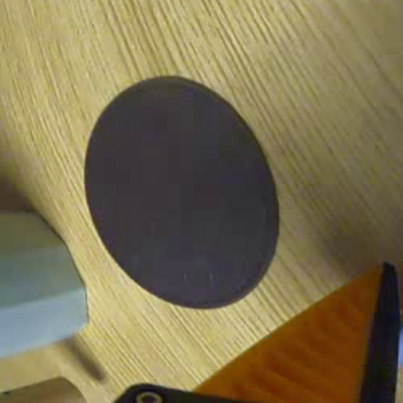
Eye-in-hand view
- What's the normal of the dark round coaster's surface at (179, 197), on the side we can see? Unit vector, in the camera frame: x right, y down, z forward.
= x=-0.60, y=0.21, z=-0.78
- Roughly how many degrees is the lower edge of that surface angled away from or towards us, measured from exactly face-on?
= 15 degrees away from us
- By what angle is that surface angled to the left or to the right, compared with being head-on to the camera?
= 40 degrees to the left
